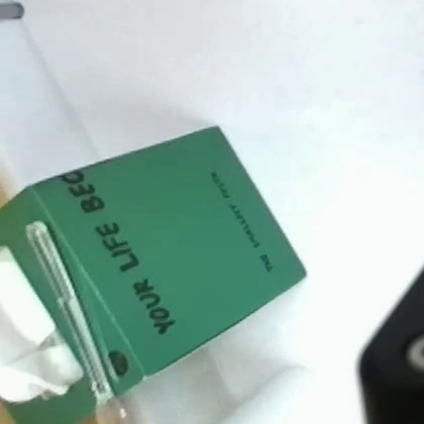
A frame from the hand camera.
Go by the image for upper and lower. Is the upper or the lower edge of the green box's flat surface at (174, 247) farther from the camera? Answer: Upper.
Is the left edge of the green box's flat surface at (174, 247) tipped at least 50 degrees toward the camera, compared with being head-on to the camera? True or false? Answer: False.
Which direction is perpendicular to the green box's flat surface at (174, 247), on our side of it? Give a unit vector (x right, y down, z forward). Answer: (0.51, -0.39, -0.77)
